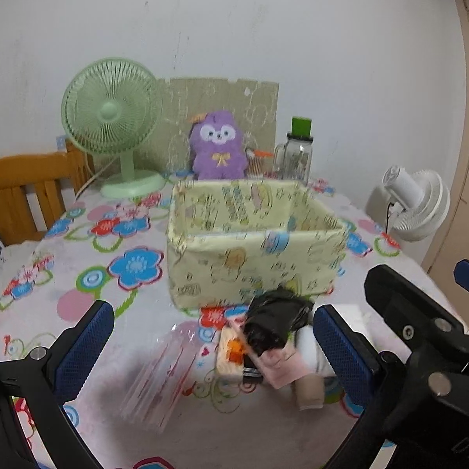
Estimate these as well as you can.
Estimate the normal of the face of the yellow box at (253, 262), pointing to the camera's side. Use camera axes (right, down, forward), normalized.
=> (0.22, 0.54, -0.81)
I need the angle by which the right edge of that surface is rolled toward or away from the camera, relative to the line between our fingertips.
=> away by 8°
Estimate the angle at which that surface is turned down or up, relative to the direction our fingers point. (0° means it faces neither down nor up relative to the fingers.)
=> down by 18°
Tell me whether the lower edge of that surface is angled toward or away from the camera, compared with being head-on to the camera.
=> away
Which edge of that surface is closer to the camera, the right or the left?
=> left
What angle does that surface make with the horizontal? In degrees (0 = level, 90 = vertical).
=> 89°
